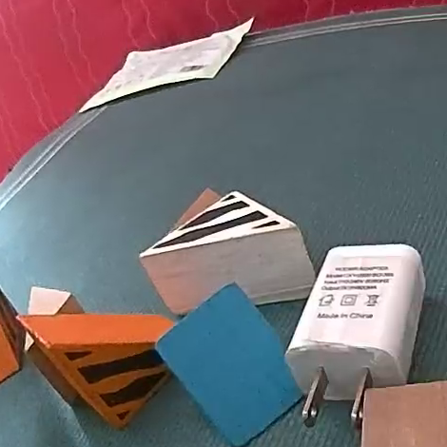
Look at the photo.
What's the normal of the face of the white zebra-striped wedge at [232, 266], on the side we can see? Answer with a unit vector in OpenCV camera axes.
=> x=-0.26, y=0.55, z=-0.80
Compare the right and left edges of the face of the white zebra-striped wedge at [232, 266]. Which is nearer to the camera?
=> right
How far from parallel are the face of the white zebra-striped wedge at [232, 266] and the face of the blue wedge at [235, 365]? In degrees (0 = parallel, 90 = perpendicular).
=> 56°
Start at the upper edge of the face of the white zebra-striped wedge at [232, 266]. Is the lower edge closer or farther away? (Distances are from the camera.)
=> farther away
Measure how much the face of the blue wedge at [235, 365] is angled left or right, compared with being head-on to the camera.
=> right by 2°
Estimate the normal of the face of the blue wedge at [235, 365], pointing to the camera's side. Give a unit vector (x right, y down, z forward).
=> x=0.02, y=-0.34, z=-0.94
